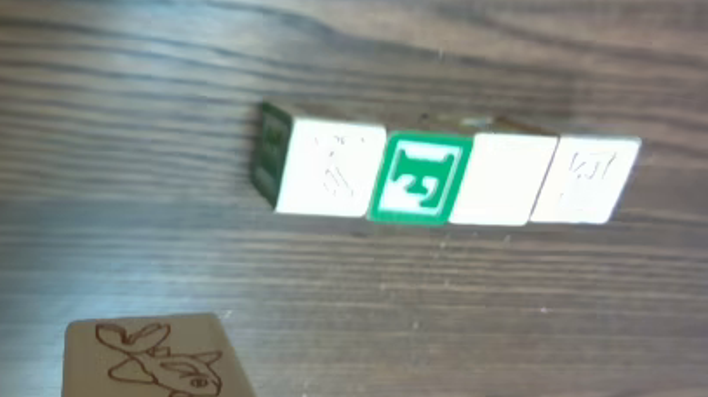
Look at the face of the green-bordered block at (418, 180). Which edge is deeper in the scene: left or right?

right

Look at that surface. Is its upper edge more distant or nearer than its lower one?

nearer

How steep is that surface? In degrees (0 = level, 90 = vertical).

1 degree

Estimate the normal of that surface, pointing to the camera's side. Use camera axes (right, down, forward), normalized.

x=0.44, y=0.33, z=-0.84

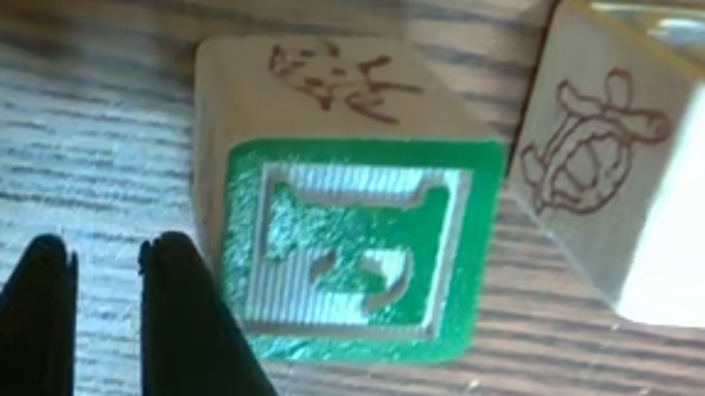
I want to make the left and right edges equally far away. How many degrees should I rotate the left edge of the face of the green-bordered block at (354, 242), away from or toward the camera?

turn it 16 degrees away from the camera

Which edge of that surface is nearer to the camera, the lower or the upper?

upper

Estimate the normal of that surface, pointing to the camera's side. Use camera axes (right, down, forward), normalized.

x=0.24, y=0.44, z=-0.87

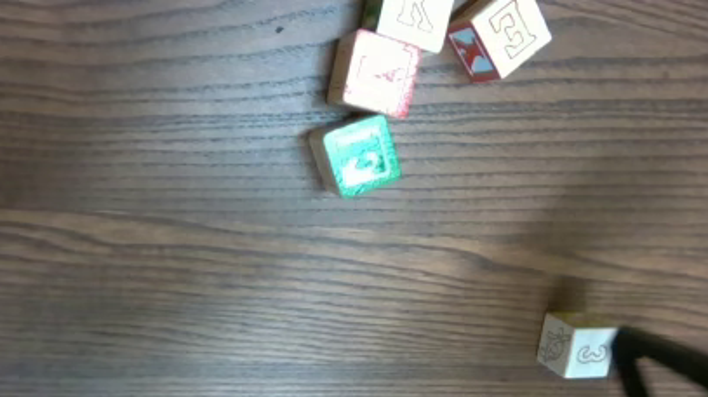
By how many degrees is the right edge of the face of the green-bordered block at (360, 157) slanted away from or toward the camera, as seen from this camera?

15 degrees away

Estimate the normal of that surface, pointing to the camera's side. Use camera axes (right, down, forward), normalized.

x=0.25, y=0.14, z=-0.96

